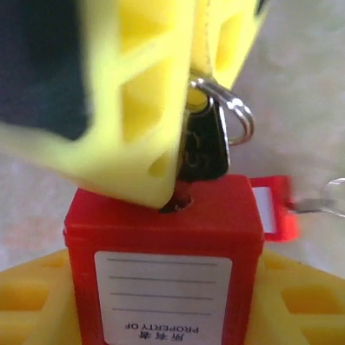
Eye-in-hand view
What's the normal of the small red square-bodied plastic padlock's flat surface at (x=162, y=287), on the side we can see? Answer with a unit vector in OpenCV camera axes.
x=-0.02, y=0.44, z=-0.90
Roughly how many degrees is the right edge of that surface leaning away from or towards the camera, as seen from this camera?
4° towards the camera.
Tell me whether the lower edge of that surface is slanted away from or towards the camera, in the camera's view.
Away from the camera.
